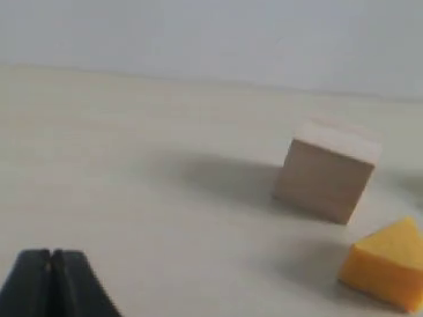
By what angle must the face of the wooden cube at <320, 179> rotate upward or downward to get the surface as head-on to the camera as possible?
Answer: turn it up by 27°
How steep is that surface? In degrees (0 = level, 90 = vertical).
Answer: 90°
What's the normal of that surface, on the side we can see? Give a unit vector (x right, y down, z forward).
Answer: (-0.36, 0.41, -0.84)
